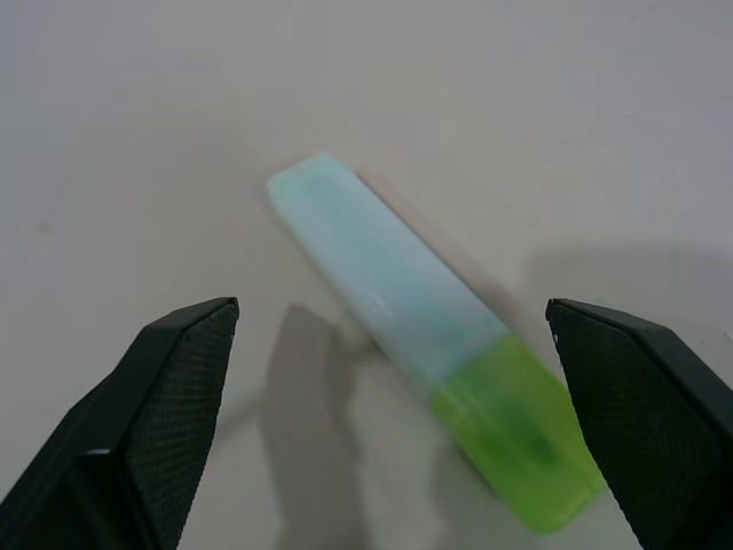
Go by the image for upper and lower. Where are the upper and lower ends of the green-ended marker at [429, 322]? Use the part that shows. [294, 160] and [584, 509]
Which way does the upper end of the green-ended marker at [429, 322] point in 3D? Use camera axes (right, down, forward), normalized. x=-0.55, y=-0.69, z=0.47
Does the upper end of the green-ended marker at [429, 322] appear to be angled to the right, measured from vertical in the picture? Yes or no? No
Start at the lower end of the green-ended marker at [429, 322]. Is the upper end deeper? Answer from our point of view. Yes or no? Yes
